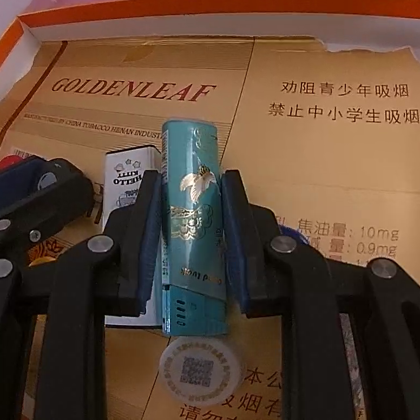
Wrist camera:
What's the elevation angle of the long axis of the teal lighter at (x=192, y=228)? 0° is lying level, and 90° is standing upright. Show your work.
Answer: Ends: lower (x=195, y=335); upper (x=190, y=119)
Axis, upper to lower (right, down, forward): x=0.04, y=0.99, z=-0.16
Up: x=-0.24, y=-0.33, z=-0.92
Result: 10°
